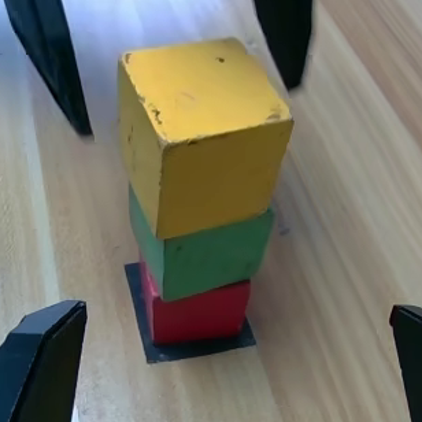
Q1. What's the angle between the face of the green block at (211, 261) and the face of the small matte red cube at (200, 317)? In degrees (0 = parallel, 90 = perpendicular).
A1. 10°

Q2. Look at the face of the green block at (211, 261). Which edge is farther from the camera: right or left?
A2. right

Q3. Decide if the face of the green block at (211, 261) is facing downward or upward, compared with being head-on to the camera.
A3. down

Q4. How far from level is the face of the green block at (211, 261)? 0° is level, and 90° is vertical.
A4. 89°

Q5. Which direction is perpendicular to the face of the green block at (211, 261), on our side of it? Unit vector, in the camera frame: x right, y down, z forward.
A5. x=0.36, y=0.71, z=-0.60

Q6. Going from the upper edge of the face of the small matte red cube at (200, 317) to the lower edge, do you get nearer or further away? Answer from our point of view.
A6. further away

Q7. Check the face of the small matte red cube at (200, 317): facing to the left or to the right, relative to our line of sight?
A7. right

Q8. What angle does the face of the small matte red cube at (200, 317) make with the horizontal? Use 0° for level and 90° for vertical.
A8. 88°

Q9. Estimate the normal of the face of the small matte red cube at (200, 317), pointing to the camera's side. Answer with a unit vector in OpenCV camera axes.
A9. x=0.20, y=0.73, z=-0.66

